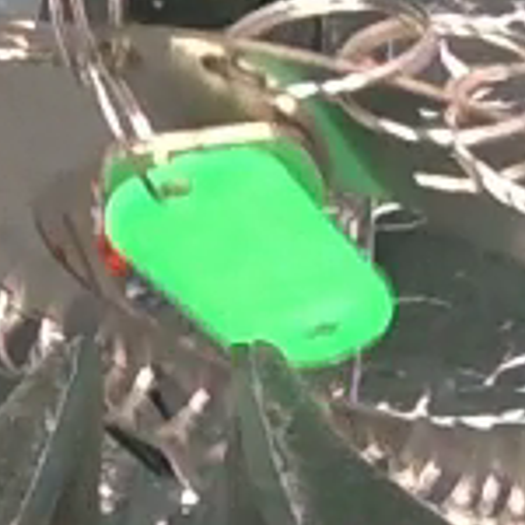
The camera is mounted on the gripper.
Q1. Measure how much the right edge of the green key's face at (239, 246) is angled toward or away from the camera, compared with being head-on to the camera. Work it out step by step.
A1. Normal (right, down, forward): x=0.01, y=0.74, z=-0.67
Result: 0°

